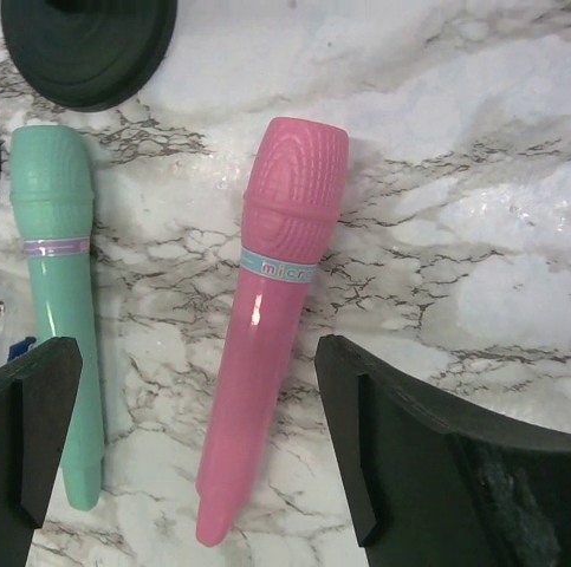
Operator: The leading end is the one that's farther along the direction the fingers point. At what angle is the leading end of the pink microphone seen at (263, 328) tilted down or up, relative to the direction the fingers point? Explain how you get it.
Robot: Ends: upper (315, 122); lower (207, 545)
Axis, lower to upper (right, down, forward): x=0.24, y=-0.93, z=-0.27
Fingers: x=-0.10, y=-0.76, z=0.64
Result: 58° up
